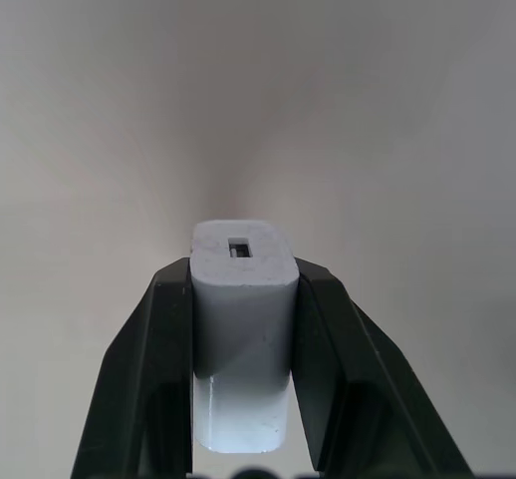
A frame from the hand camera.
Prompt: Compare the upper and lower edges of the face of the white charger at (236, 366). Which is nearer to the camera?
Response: Upper

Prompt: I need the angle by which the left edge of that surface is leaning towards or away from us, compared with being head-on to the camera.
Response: 6 deg towards

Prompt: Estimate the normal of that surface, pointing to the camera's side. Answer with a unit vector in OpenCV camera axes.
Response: x=0.13, y=0.39, z=-0.91

